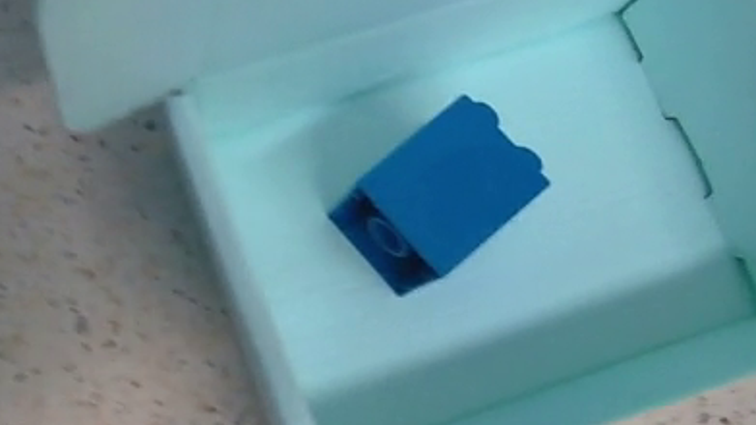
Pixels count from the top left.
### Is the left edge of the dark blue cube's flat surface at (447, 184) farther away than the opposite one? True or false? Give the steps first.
Normal (right, down, forward): (0.29, -0.25, -0.92)
Result: False.

